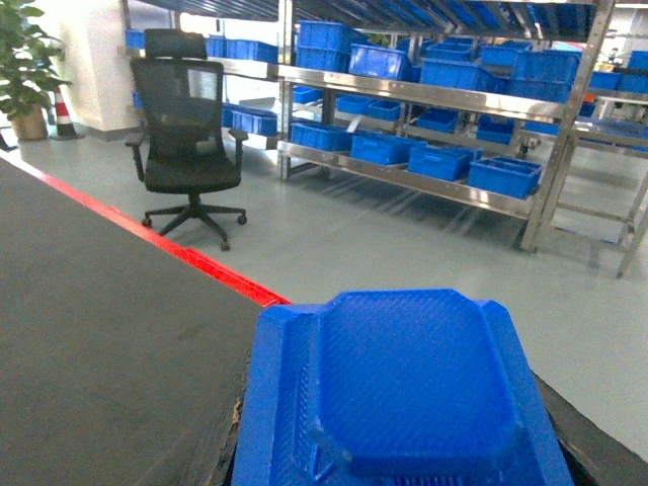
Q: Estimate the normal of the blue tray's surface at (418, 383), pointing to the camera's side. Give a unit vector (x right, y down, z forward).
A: (0.03, -0.65, -0.76)
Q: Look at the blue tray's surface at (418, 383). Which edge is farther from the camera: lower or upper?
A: upper
